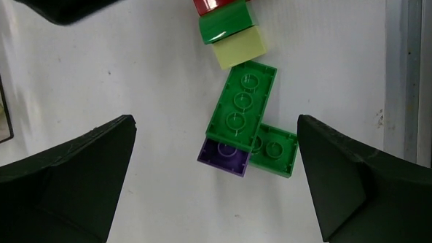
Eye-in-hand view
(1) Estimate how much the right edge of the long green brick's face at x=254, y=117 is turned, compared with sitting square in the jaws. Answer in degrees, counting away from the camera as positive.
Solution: -2
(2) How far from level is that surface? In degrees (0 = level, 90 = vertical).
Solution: 34 degrees
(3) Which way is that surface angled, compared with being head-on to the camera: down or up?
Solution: Up
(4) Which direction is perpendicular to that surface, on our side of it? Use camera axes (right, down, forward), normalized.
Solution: (-0.08, -0.26, -0.96)
